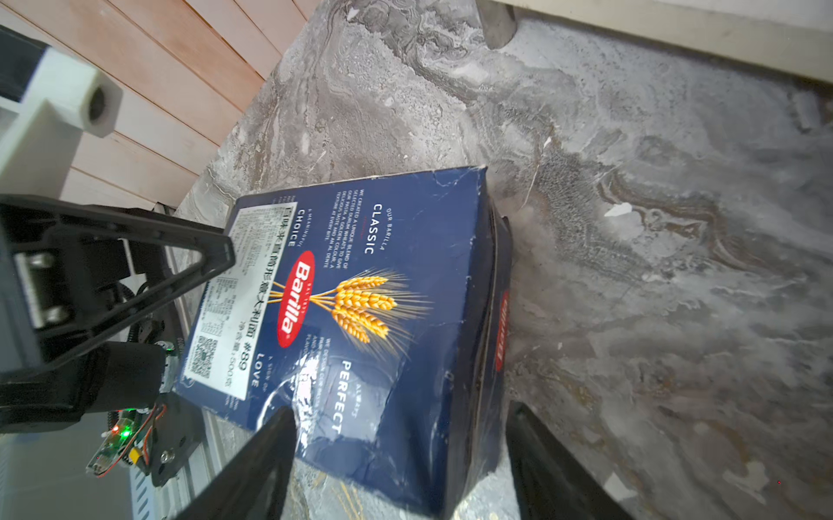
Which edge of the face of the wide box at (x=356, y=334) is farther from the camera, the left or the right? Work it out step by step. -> Normal (right, down, forward): [-0.40, -0.33, -0.86]
Result: The left edge
